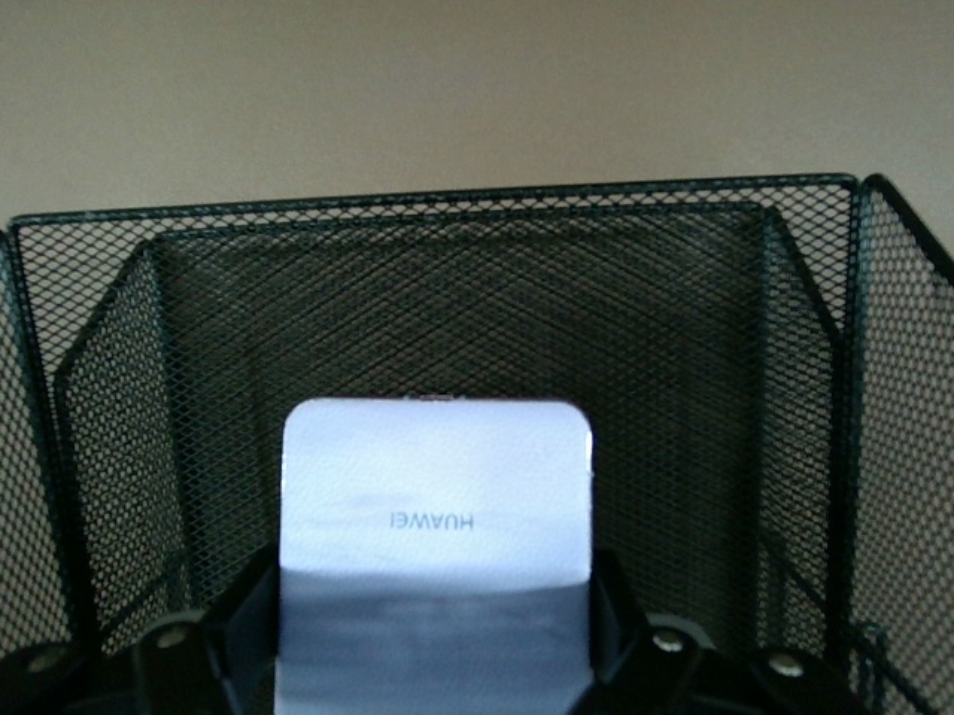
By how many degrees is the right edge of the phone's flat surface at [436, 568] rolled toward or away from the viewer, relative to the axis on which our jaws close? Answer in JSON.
{"direction": "toward", "degrees": 3}

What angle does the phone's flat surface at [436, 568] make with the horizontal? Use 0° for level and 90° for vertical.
13°

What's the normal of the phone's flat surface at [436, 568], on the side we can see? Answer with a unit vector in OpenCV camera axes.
x=-0.05, y=-0.10, z=-0.99

